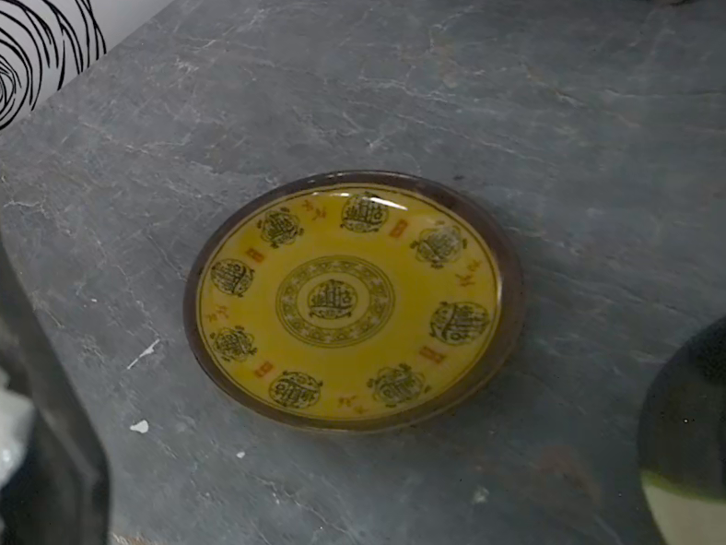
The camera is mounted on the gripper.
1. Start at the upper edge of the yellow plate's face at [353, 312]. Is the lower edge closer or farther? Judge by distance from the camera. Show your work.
Normal (right, down, forward): (-0.19, -0.59, -0.79)
Result: Closer
